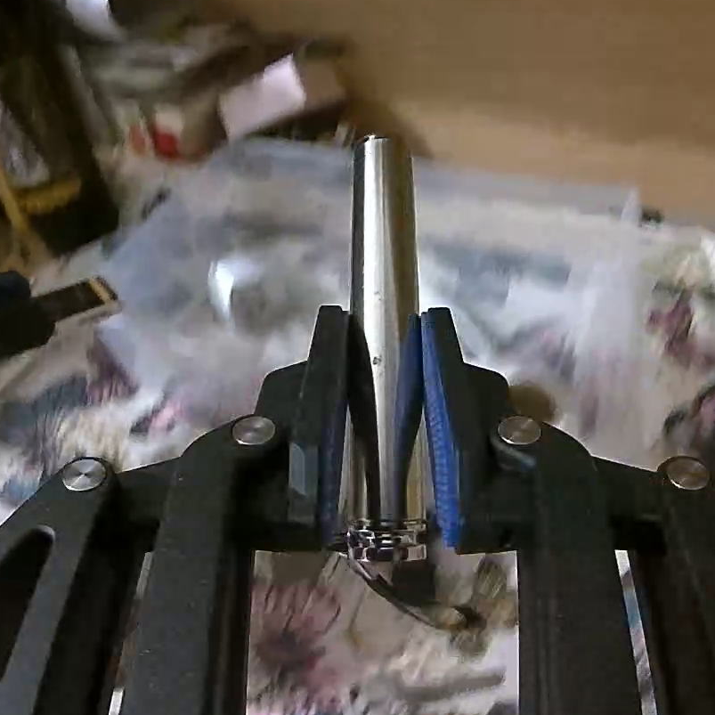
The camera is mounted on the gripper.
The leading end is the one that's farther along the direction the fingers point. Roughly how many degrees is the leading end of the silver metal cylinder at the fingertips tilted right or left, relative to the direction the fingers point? Right by 1 deg.
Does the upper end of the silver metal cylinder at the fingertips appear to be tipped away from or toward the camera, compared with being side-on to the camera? Away from the camera.
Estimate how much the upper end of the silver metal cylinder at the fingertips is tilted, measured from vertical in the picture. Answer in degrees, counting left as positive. -1
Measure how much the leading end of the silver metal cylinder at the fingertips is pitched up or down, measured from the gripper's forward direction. Up by 37 deg.
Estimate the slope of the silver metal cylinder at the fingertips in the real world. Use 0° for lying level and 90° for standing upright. 16 deg.
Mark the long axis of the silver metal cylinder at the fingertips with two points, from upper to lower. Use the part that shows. (386, 137) and (382, 562)
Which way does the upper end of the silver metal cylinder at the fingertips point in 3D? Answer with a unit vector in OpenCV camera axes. x=0.03, y=-0.93, z=0.36
